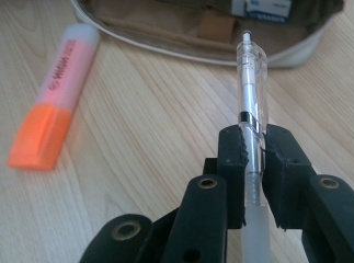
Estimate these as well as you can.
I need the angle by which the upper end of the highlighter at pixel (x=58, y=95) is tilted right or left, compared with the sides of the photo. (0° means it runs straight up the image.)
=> 23° right
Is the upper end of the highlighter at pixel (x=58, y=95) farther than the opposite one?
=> Yes
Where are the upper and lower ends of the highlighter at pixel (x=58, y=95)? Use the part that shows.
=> (x=88, y=24) and (x=27, y=170)
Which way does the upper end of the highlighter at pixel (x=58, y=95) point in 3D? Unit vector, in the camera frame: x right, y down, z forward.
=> [0.10, -0.88, 0.46]
